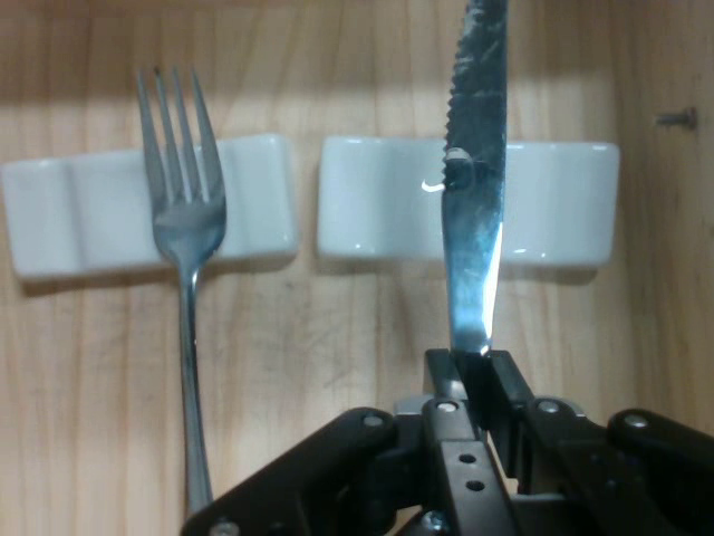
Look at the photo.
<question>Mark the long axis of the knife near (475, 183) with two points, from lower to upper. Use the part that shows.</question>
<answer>(470, 353) and (483, 0)</answer>
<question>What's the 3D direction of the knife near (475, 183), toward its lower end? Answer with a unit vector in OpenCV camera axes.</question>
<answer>x=-0.02, y=1.00, z=0.10</answer>
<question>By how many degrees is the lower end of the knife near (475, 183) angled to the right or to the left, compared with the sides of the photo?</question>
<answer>2 degrees to the left.</answer>
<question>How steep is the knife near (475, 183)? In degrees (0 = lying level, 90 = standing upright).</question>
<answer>10 degrees.</answer>
